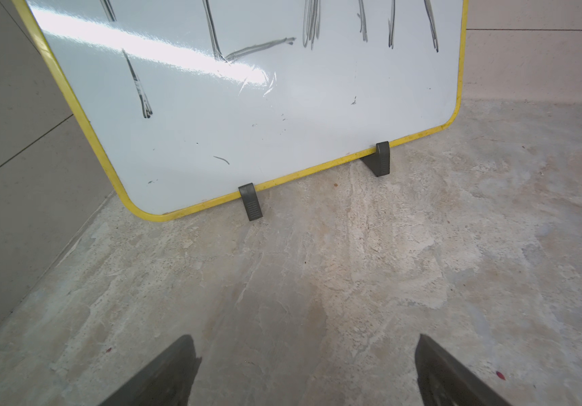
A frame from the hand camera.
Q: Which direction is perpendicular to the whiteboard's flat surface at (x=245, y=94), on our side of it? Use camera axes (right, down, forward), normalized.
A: x=0.31, y=0.28, z=-0.91
